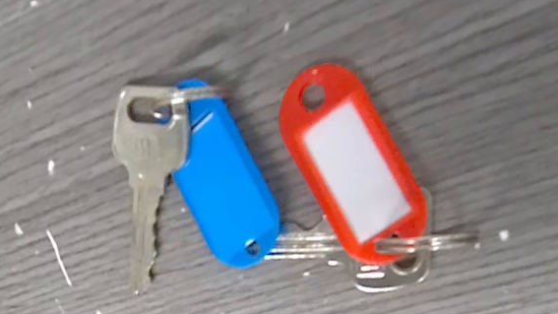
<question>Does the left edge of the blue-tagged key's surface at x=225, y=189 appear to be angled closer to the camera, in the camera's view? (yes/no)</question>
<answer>no</answer>
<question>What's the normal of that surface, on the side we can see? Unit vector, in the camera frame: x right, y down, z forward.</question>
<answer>x=-0.28, y=-0.03, z=-0.96</answer>
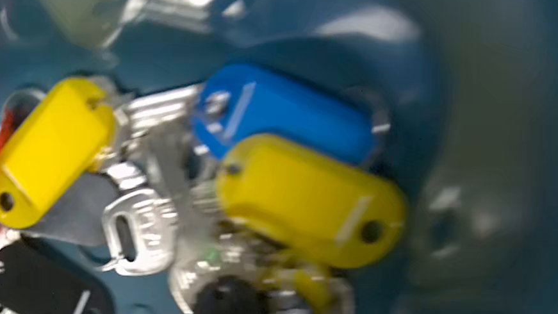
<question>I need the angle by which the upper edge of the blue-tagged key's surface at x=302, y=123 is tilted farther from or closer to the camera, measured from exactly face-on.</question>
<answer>3° closer to the camera</answer>
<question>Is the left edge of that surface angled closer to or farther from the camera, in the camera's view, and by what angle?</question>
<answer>4° closer to the camera</answer>
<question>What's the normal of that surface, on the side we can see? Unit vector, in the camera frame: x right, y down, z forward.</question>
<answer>x=0.03, y=0.11, z=-0.99</answer>
